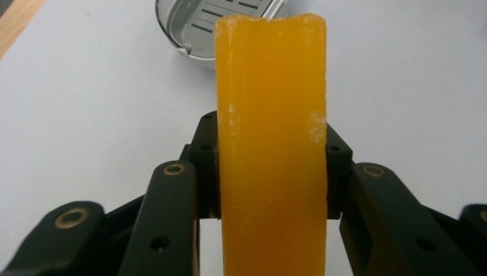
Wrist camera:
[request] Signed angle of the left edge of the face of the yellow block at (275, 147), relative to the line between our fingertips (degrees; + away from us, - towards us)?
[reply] -2
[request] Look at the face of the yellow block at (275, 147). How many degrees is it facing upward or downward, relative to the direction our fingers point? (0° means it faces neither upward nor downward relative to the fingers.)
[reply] 14 degrees up
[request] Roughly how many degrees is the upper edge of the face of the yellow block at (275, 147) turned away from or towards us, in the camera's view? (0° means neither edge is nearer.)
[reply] 6 degrees towards
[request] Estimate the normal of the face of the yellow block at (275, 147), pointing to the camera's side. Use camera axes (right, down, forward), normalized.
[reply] (0.04, 0.07, -1.00)
